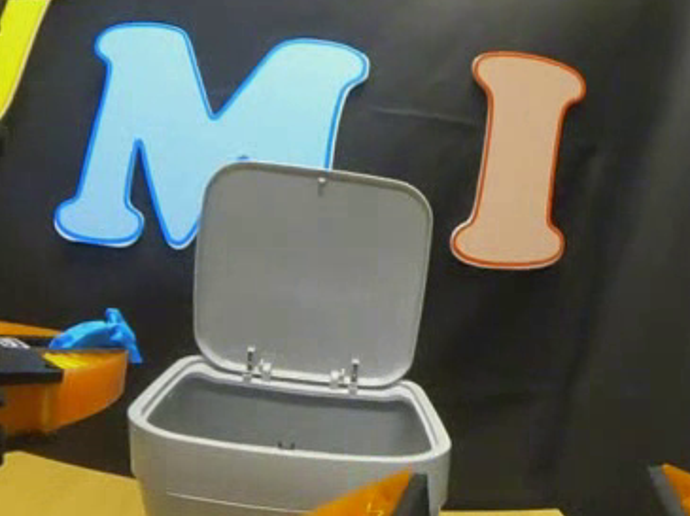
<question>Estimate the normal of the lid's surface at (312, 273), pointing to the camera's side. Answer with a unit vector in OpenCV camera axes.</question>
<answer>(0.02, 0.26, -0.97)</answer>
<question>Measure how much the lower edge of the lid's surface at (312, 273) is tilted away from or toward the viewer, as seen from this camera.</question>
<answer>Away by 17°.</answer>
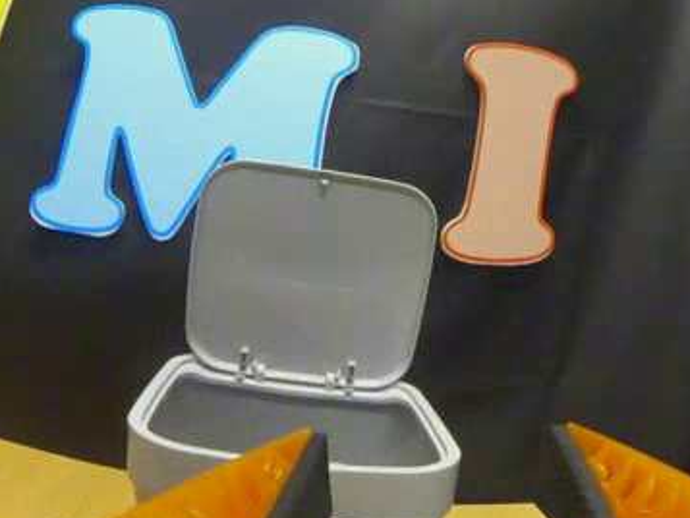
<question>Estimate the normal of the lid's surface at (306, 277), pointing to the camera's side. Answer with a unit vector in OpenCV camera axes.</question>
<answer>(0.08, 0.31, -0.95)</answer>
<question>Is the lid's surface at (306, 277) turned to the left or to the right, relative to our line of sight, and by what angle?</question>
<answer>Right by 1°.</answer>
